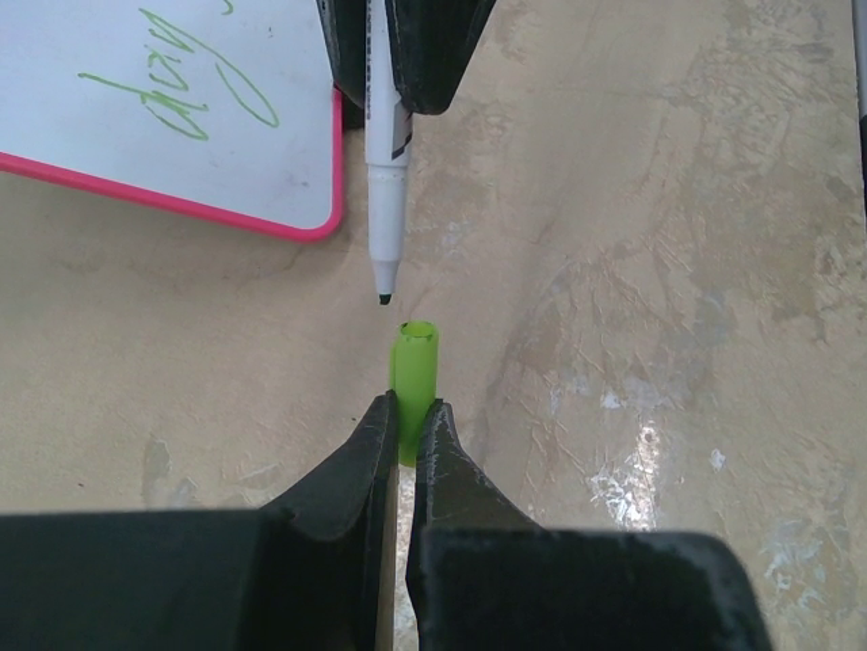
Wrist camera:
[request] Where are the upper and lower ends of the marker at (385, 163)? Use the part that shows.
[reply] (379, 0) and (390, 304)
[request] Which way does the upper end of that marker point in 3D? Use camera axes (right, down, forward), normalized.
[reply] [0.00, -0.91, -0.41]
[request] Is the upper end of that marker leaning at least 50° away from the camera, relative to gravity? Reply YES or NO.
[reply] NO
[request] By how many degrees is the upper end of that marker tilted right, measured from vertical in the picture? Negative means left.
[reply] -2
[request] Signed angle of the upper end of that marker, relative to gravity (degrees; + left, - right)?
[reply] -12
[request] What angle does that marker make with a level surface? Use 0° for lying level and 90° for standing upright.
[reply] 52°
